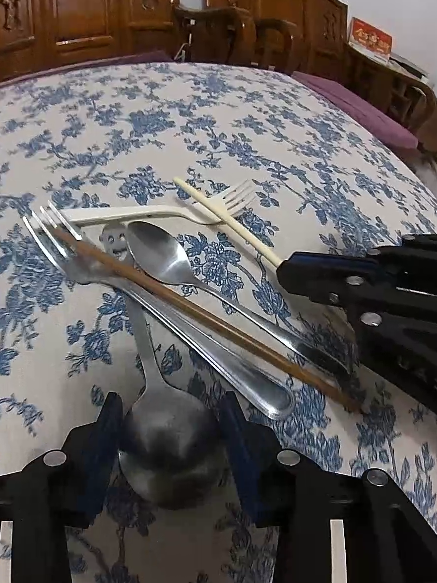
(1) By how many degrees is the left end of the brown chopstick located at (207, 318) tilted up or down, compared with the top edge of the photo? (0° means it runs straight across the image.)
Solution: up by 30 deg
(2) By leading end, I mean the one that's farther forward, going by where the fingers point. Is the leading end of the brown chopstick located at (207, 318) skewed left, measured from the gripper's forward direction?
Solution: yes
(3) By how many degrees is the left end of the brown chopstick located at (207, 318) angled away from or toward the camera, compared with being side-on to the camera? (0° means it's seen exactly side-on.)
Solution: away from the camera by 6 deg
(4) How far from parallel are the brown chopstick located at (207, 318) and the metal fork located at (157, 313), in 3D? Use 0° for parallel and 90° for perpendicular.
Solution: 5 deg
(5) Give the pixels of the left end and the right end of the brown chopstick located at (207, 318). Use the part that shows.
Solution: (51, 229) and (359, 410)
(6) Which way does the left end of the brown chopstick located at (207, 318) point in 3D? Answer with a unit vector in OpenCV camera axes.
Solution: (-0.87, -0.49, 0.08)
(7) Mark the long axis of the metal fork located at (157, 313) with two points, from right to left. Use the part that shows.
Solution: (295, 407) and (19, 221)
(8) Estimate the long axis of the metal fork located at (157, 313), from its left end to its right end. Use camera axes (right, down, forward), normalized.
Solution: (0.84, 0.52, -0.16)
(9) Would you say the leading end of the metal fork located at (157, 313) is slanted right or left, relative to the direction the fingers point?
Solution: left
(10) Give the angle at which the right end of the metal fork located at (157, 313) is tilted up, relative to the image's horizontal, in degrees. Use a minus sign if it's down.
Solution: -34
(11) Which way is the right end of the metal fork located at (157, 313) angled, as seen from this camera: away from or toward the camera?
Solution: toward the camera
